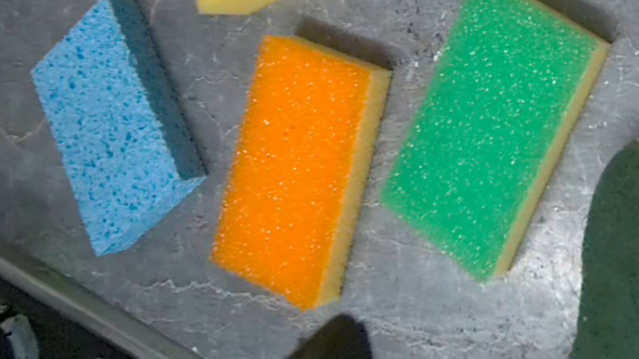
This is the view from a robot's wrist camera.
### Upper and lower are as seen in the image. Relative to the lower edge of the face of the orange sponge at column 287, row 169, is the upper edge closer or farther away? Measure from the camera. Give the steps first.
Normal (right, down, forward): x=-0.69, y=0.14, z=-0.71
Result: Closer

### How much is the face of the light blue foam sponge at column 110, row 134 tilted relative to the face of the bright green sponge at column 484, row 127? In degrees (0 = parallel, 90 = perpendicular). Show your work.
Normal (right, down, forward): x=-0.70, y=0.14, z=-0.70
Other normal: x=-0.69, y=0.15, z=-0.71
Result: 1°

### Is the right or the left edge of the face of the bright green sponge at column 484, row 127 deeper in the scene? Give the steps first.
Normal (right, down, forward): x=-0.69, y=0.15, z=-0.71
Result: Left

